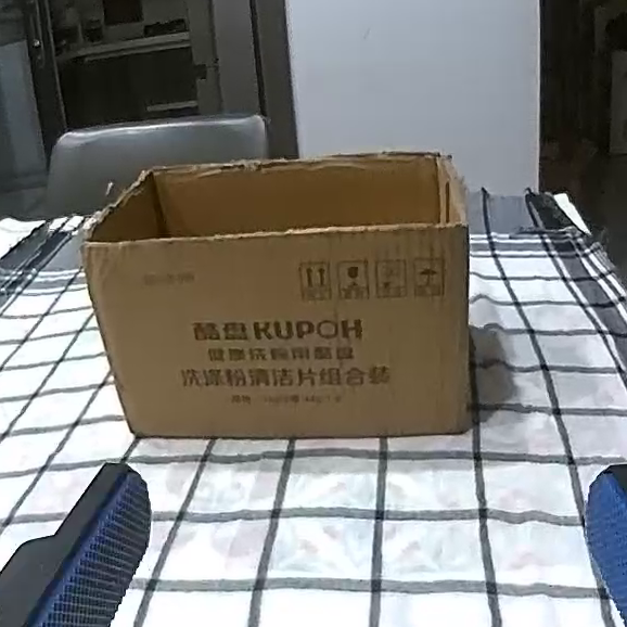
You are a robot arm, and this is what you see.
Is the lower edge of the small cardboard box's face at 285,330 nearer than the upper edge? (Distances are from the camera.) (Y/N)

N

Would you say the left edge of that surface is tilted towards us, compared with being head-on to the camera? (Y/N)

N

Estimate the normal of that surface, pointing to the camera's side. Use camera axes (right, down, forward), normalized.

(-0.10, 0.51, -0.85)

